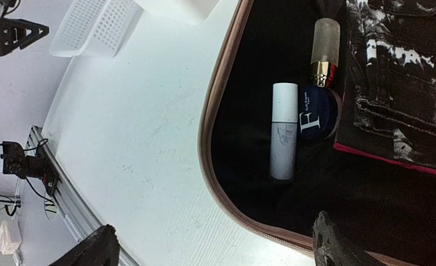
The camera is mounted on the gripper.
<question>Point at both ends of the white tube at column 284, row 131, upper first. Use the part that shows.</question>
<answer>column 286, row 83 and column 281, row 179</answer>
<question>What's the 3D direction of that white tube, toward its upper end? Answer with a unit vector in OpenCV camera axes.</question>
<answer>[0.05, -1.00, -0.04]</answer>
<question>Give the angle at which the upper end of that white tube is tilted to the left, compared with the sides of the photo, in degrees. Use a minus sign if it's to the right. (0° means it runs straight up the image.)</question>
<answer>-3</answer>
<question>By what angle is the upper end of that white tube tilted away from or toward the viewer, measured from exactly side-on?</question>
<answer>toward the viewer by 1°</answer>
